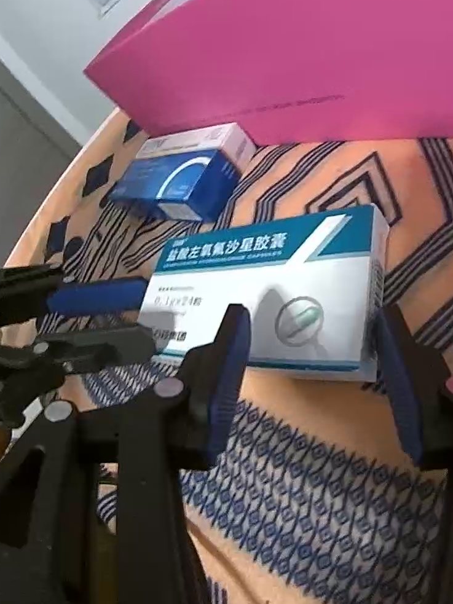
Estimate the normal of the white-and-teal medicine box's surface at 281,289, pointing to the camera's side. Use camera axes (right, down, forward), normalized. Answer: (-0.59, -0.39, -0.71)
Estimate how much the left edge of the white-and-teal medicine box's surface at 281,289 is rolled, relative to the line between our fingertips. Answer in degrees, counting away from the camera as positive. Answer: 26
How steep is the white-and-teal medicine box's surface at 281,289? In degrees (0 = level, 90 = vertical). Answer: 3 degrees.
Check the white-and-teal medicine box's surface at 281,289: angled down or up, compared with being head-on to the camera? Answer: Up.
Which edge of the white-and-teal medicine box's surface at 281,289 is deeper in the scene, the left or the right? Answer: The left edge.
